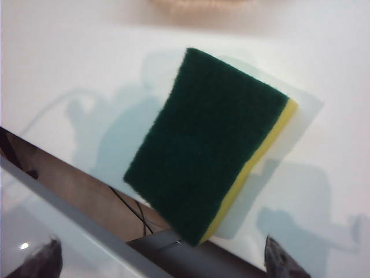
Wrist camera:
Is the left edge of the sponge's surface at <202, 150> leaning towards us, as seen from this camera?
No
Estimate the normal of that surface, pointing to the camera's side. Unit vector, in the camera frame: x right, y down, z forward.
x=-0.52, y=-0.03, z=-0.86
